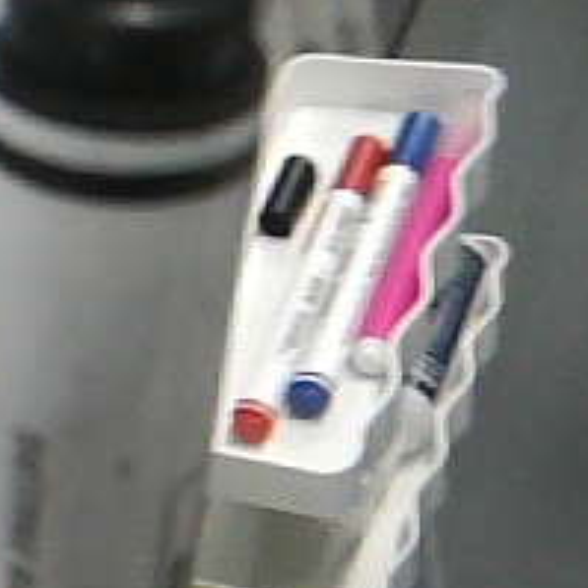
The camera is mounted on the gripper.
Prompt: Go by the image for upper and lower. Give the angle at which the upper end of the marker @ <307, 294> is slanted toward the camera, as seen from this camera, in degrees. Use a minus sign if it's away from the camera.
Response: -40

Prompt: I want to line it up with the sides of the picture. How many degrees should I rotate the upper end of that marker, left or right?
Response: Turn it left by 24°.

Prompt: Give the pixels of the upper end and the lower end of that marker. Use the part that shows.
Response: <377, 138> and <241, 443>

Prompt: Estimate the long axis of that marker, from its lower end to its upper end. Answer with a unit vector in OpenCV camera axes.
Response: (0.31, -0.71, 0.64)

